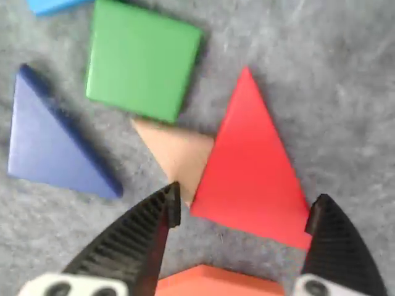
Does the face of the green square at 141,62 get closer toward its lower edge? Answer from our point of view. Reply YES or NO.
NO
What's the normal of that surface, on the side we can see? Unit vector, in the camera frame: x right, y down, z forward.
(-0.03, 0.44, -0.90)
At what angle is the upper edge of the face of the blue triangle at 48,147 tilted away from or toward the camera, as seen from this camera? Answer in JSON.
{"direction": "toward", "degrees": 28}
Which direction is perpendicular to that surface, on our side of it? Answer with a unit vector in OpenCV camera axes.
(0.00, 0.43, -0.90)
